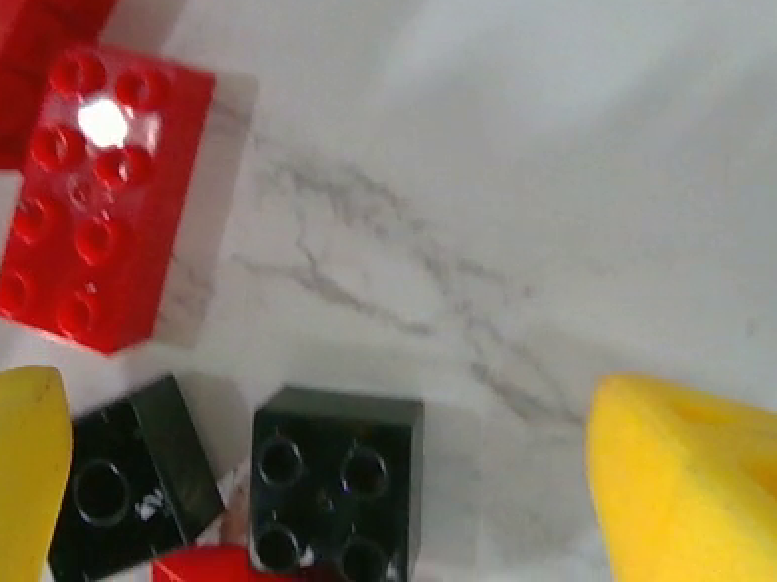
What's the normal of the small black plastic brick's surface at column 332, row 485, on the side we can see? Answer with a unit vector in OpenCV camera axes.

[-0.16, 0.06, -0.99]

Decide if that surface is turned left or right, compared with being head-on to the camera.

Left.

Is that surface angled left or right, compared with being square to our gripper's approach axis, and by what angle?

15 deg left.

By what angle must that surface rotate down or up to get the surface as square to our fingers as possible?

Turn it 34 deg down.

